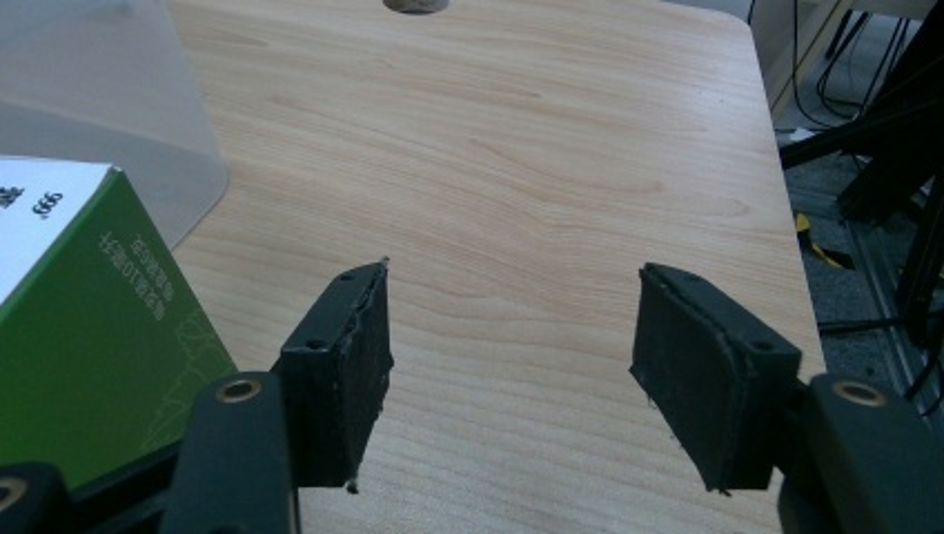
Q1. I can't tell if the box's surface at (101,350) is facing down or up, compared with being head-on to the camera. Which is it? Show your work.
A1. Normal (right, down, forward): x=0.99, y=0.11, z=0.03
Result: down

